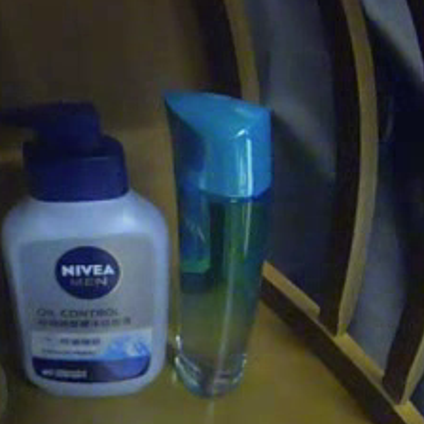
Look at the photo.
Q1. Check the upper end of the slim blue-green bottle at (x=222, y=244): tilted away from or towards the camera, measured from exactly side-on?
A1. Towards.

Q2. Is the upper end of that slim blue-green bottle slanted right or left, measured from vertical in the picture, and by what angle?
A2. 3 degrees right.

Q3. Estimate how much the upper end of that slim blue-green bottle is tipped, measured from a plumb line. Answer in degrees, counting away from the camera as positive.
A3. -2

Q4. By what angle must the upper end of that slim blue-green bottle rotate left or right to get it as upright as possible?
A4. 0 degrees.

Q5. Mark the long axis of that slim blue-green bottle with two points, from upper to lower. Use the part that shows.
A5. (x=220, y=94) and (x=201, y=395)

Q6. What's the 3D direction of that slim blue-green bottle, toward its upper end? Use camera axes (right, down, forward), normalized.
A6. (0.08, -0.88, -0.46)

